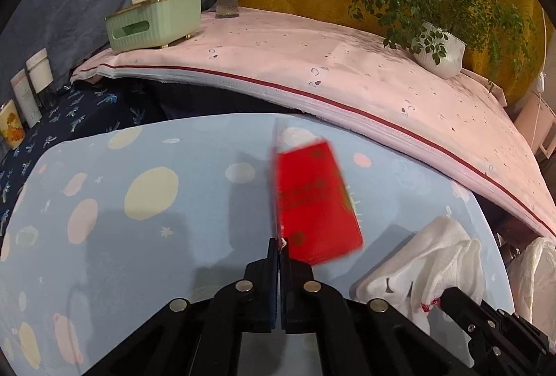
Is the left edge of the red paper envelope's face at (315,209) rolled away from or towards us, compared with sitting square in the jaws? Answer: away
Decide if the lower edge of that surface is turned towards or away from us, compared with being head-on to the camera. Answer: towards
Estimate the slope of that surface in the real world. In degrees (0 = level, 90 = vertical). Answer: 23°
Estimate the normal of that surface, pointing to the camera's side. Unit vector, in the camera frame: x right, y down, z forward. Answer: x=-0.31, y=-0.49, z=-0.81
